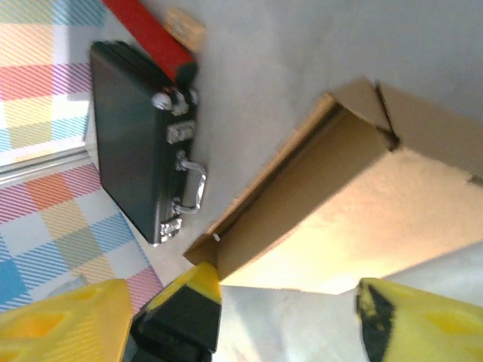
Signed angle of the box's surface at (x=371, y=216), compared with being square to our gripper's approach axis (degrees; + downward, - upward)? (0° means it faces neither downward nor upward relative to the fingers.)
28
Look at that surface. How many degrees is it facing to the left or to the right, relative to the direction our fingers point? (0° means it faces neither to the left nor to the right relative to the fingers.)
0°.
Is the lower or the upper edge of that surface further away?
Lower.
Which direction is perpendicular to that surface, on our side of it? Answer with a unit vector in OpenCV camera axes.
[0.01, 0.81, -0.59]
